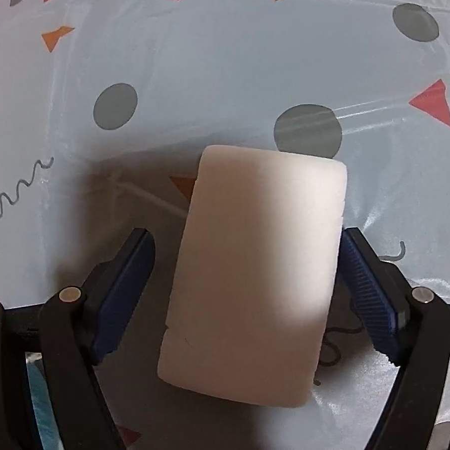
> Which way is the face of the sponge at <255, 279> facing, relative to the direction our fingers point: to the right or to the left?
Left.
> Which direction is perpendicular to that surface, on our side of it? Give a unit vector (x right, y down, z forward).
(-0.17, -0.10, -0.98)
